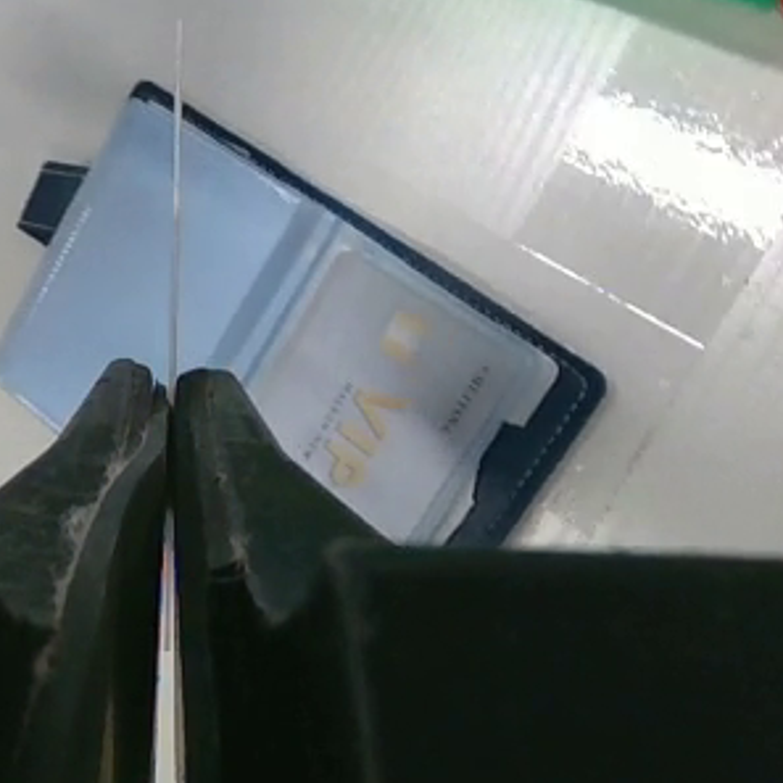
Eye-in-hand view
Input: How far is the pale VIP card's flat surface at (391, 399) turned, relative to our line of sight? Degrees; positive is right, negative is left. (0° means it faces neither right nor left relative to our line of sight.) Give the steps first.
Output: Normal (right, down, forward): x=-0.31, y=-0.05, z=-0.95
Result: -18
